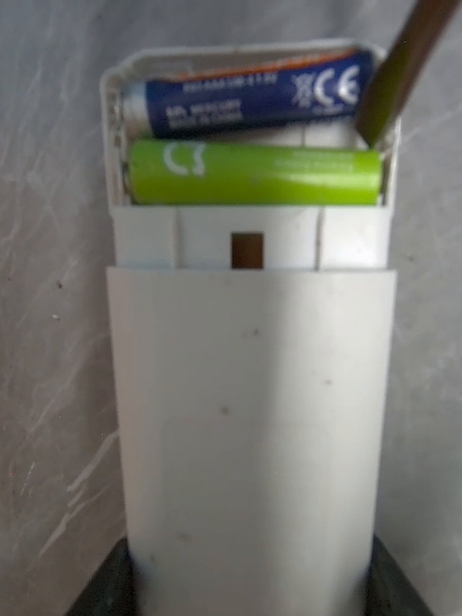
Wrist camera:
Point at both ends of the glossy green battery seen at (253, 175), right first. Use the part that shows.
(383, 179) and (124, 171)
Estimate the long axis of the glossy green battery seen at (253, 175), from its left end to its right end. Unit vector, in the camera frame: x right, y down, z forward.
[1.00, 0.04, -0.09]
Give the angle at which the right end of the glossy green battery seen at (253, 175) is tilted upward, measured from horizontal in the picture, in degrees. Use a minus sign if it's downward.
-2
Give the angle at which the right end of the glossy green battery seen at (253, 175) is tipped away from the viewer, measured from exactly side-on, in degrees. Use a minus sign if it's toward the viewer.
-3
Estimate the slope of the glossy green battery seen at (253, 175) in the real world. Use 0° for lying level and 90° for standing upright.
20 degrees
